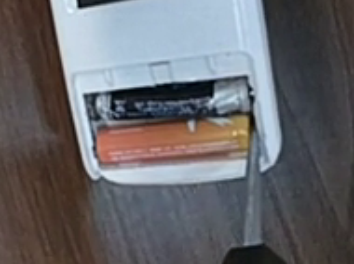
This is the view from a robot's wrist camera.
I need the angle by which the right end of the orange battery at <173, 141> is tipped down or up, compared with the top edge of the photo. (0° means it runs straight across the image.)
4° up
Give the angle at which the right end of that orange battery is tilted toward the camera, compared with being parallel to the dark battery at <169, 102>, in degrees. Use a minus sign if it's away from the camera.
-1
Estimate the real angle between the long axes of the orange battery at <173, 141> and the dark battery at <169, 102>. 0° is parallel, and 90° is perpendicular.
1°
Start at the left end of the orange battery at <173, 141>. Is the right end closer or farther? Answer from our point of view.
closer
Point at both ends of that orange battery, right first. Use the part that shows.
<250, 136> and <96, 146>
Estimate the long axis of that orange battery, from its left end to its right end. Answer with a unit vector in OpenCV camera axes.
[0.97, -0.07, -0.24]
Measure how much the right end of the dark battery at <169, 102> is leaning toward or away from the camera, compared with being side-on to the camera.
16° toward
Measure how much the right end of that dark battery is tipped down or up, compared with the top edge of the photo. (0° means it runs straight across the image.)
5° up
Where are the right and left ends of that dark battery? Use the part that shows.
<250, 95> and <88, 108>
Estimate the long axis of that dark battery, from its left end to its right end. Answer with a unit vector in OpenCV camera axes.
[0.96, -0.07, -0.26]
